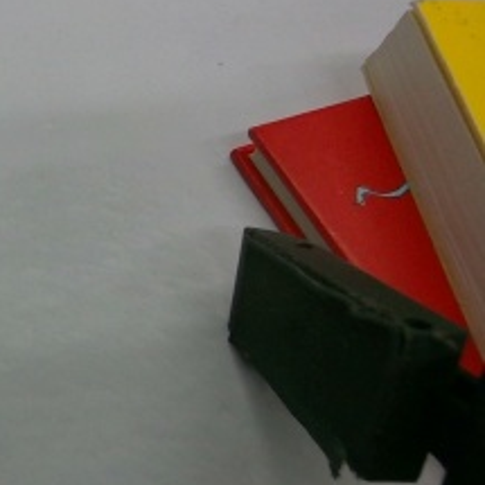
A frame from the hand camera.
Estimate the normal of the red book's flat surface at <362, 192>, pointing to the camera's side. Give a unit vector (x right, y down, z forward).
[0.31, -0.47, -0.82]
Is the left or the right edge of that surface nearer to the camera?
the left edge
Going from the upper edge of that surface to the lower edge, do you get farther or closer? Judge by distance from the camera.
closer
